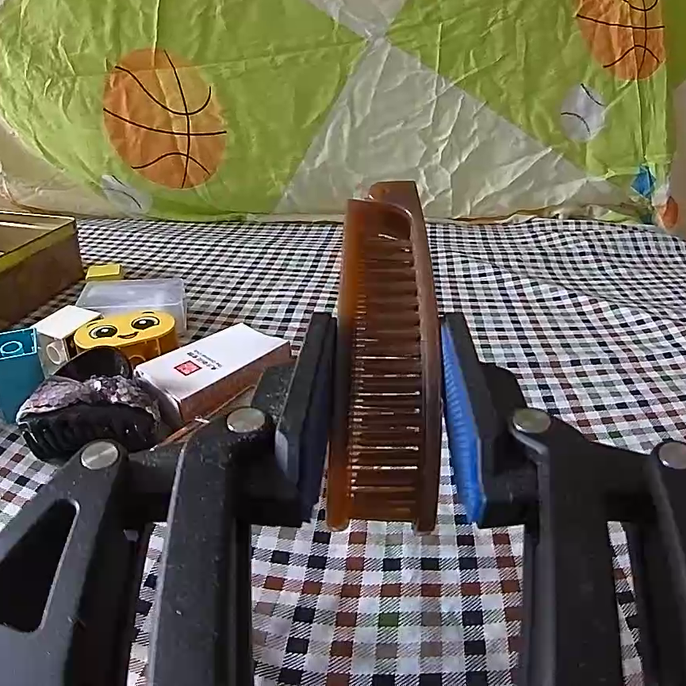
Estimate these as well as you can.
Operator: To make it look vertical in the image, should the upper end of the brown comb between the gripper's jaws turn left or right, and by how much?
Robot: turn it left by 1 degree
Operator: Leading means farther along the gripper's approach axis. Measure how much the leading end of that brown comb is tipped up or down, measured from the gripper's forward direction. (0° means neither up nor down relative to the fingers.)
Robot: up by 35 degrees
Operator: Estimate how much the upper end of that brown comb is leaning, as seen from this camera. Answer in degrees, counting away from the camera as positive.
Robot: 25
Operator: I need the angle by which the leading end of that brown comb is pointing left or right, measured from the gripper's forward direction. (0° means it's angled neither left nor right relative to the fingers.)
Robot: right by 1 degree
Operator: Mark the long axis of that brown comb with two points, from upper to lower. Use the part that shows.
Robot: x=389, y=181 and x=385, y=531
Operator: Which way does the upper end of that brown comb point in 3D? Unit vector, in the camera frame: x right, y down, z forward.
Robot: (0.06, -0.92, 0.39)
